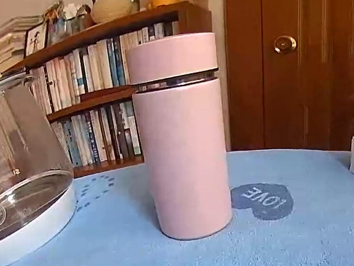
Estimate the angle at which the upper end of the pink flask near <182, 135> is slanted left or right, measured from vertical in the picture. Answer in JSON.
{"direction": "left", "degrees": 7}
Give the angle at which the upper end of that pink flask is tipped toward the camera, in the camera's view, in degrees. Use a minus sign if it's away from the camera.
16
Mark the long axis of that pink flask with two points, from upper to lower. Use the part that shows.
<171, 34> and <198, 238>
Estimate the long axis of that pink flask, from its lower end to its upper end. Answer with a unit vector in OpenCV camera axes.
x=-0.16, y=-0.96, z=-0.24
